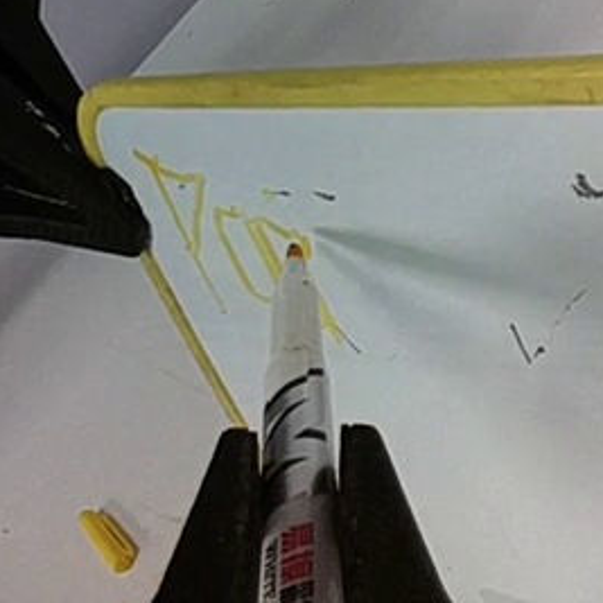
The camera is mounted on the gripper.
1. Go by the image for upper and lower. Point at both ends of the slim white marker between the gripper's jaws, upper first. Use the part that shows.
(297, 242) and (299, 602)
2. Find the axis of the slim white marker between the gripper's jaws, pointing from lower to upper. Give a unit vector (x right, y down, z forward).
x=-0.01, y=-0.50, z=0.87
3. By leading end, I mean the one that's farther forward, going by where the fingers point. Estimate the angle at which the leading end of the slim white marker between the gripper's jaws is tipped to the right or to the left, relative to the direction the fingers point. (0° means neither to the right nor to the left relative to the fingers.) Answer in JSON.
{"direction": "none", "degrees": 0}
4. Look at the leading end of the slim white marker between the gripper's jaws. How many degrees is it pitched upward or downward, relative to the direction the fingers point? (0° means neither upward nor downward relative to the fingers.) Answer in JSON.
{"direction": "down", "degrees": 14}
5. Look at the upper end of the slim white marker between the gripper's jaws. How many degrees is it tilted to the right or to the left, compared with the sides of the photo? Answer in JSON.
{"direction": "none", "degrees": 0}
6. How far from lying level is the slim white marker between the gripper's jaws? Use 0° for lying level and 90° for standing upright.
24°
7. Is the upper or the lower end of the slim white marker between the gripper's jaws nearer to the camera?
Lower
